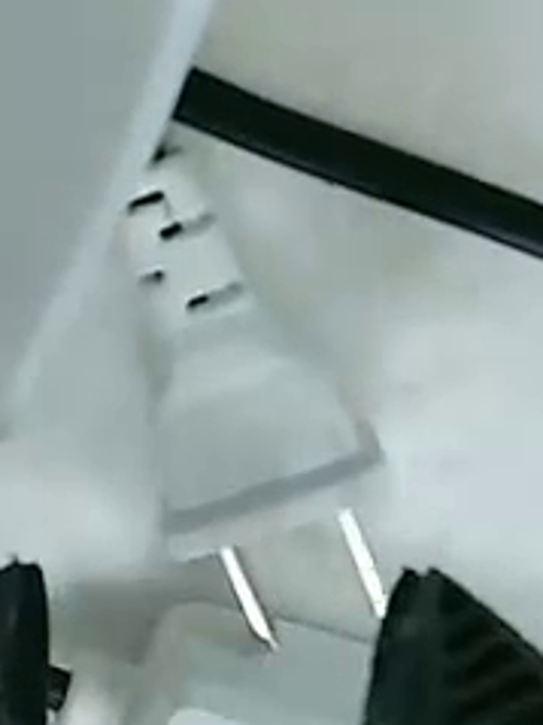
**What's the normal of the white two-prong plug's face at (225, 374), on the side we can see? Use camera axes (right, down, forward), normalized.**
(0.06, 0.28, -0.96)

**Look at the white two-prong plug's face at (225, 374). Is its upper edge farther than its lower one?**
no

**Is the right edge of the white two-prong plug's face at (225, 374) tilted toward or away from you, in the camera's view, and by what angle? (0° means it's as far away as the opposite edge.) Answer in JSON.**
{"direction": "away", "degrees": 2}

